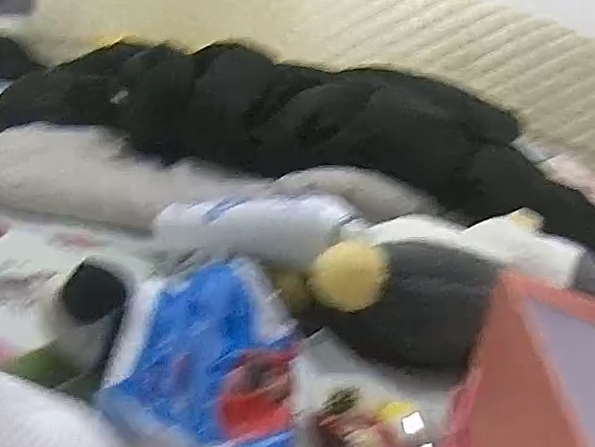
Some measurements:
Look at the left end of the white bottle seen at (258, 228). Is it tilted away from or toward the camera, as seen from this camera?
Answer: away from the camera
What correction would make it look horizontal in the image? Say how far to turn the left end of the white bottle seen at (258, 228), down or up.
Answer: turn it 1° up
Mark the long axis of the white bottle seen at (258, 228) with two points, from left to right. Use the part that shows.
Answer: (153, 232) and (363, 229)
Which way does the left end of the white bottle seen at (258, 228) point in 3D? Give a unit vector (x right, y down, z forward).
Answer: (-0.76, 0.01, 0.65)
